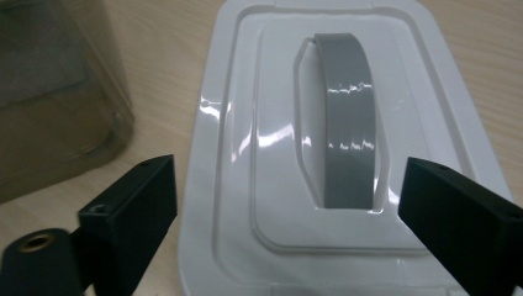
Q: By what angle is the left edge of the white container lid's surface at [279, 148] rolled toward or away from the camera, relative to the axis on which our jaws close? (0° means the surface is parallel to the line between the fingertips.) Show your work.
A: Normal (right, down, forward): [0.00, -0.46, -0.89]
Line between the fingertips: [1.00, 0.01, 0.01]
Result: 0°
